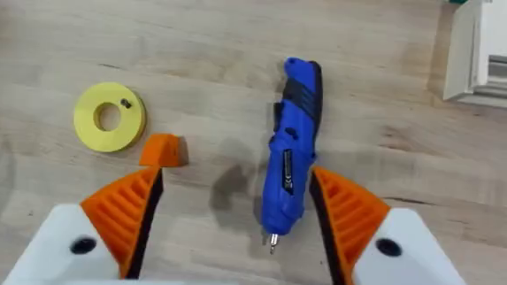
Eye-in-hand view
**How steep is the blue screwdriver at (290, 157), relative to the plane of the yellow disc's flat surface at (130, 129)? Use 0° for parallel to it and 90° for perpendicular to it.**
3 degrees

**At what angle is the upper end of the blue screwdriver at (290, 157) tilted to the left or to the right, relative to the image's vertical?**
right by 10 degrees

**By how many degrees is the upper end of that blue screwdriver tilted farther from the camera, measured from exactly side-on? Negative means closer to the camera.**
8

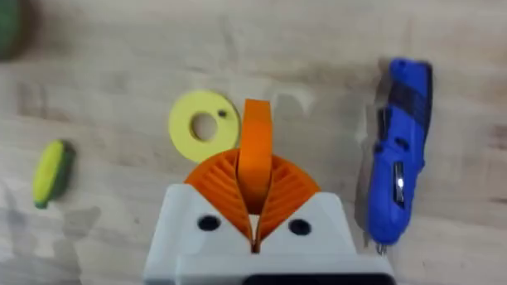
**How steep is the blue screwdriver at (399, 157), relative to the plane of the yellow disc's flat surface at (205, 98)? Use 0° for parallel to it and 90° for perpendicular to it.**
4 degrees

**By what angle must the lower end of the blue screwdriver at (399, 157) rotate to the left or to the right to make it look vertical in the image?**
turn it right by 9 degrees

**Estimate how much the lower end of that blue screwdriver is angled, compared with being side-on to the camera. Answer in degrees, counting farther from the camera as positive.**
3

